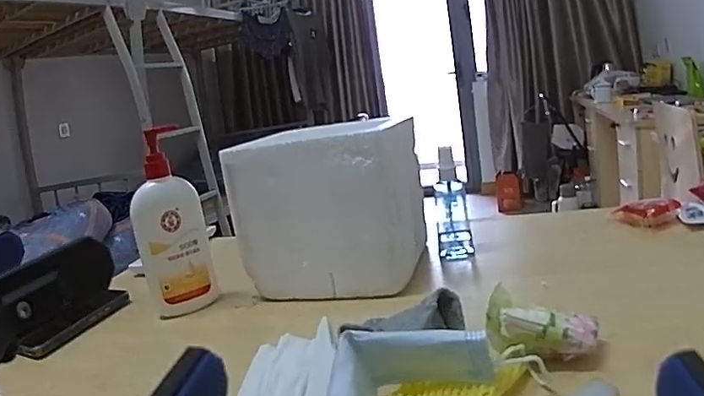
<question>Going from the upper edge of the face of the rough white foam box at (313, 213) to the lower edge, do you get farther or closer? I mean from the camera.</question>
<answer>farther</answer>
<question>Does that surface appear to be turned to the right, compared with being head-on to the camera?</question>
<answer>no</answer>
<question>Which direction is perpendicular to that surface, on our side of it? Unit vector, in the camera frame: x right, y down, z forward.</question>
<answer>x=-0.26, y=0.24, z=-0.93</answer>
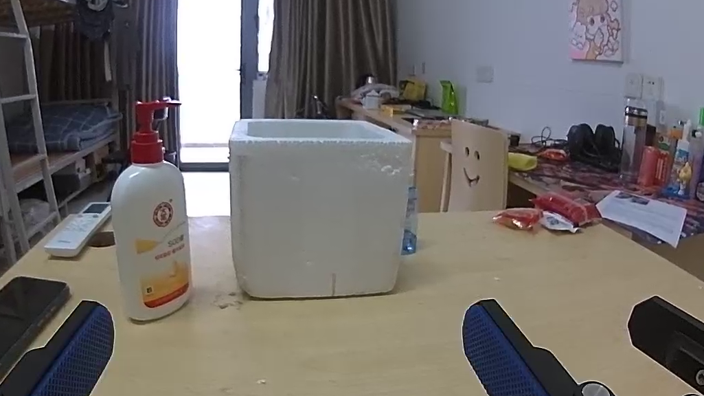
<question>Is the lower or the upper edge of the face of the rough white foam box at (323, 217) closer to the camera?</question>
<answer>upper</answer>
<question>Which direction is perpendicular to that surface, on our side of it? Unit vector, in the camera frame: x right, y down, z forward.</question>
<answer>x=0.24, y=0.29, z=-0.93</answer>
